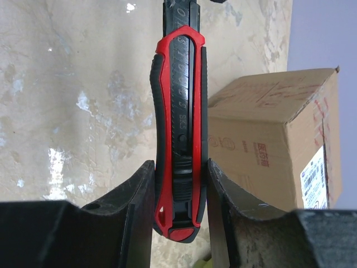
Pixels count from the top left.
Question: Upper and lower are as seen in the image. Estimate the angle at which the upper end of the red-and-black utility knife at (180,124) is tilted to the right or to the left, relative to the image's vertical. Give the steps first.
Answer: Ends: upper (178,0); lower (182,242)
Result: 1° left

